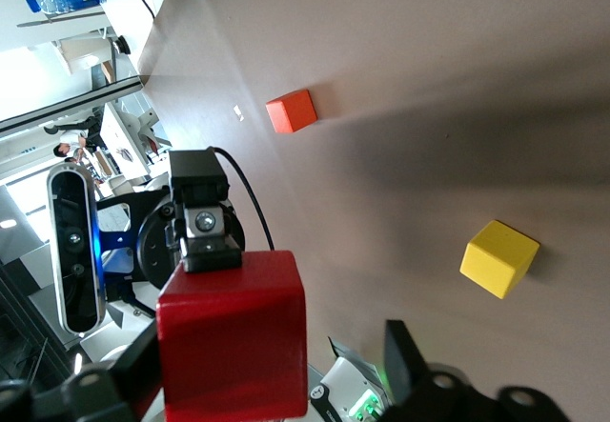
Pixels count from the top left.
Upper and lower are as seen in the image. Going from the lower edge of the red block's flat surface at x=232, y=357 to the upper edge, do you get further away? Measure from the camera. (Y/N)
N
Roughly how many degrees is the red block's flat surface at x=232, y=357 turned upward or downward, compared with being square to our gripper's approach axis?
downward by 1 deg
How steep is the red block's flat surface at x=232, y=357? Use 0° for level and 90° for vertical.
70 deg
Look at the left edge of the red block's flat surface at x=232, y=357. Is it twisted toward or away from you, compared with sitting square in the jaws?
toward me
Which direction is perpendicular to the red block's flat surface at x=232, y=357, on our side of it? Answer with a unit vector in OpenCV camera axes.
x=0.18, y=0.16, z=-0.97
